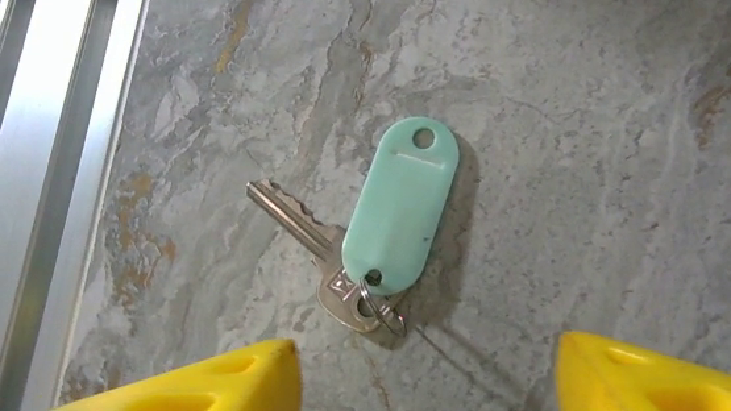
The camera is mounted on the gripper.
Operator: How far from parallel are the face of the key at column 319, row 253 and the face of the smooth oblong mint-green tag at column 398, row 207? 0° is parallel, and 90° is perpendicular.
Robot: 6 deg
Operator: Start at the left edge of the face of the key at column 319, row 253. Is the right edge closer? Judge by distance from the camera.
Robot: yes
